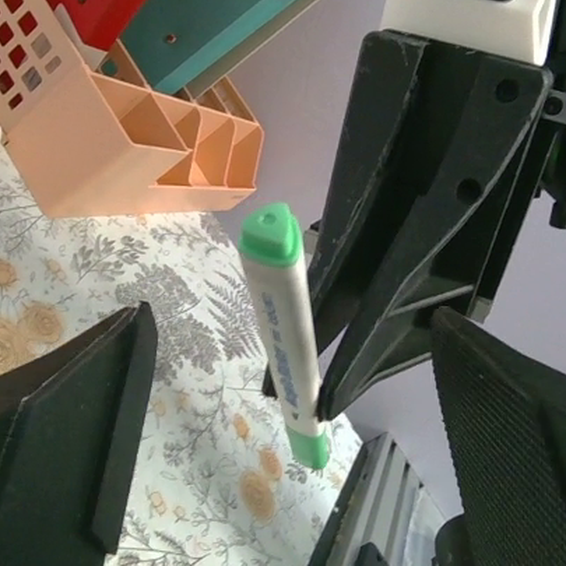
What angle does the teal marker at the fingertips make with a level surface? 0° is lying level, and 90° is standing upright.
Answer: 31 degrees
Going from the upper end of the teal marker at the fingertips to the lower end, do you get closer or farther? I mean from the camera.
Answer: farther
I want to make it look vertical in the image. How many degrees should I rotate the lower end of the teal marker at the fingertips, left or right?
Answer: turn it 9 degrees left
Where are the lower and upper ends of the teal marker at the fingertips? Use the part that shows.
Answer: column 311, row 470 and column 268, row 205
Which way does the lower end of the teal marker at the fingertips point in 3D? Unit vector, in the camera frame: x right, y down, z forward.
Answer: x=0.09, y=0.59, z=0.80
